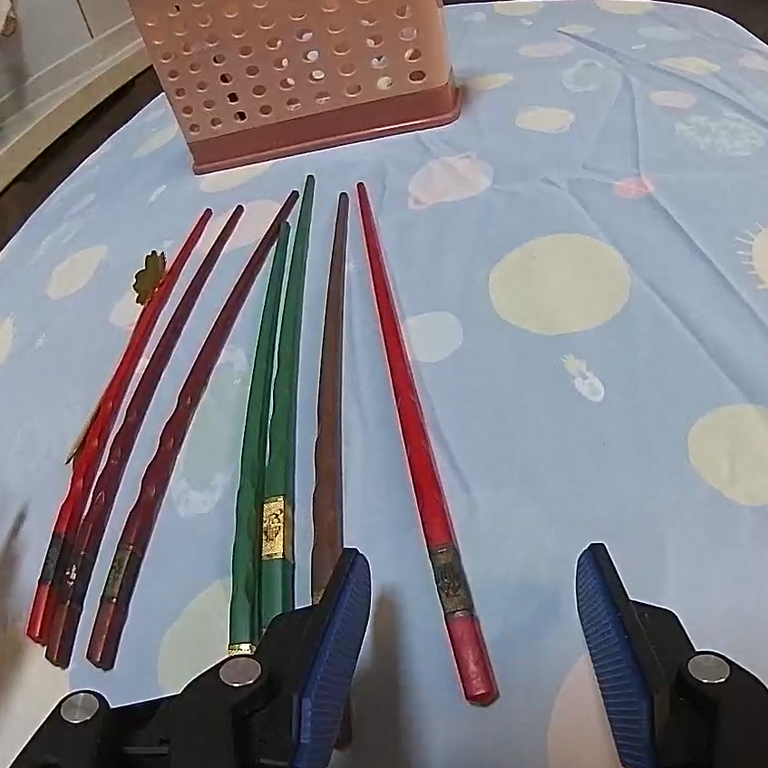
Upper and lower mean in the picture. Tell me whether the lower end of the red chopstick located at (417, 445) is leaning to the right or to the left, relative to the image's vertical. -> Right
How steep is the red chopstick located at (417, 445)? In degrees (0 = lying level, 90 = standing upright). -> 0 degrees
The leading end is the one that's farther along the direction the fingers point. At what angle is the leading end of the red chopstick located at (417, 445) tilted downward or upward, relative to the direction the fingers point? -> Up by 37 degrees
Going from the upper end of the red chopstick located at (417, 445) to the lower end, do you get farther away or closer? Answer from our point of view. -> Closer
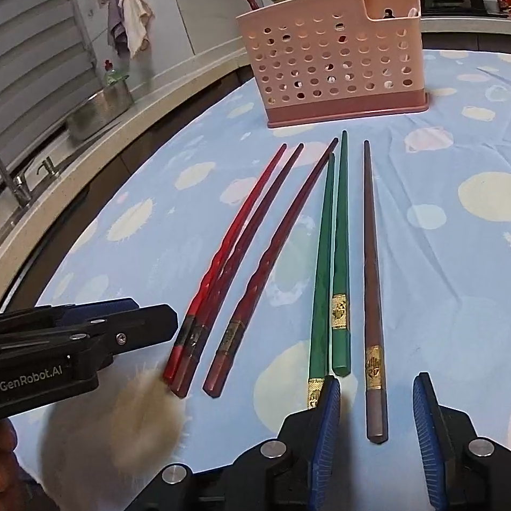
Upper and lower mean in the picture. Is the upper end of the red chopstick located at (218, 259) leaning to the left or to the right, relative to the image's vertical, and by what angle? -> Right by 27 degrees
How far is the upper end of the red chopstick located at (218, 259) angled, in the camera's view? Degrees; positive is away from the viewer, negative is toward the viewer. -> 42
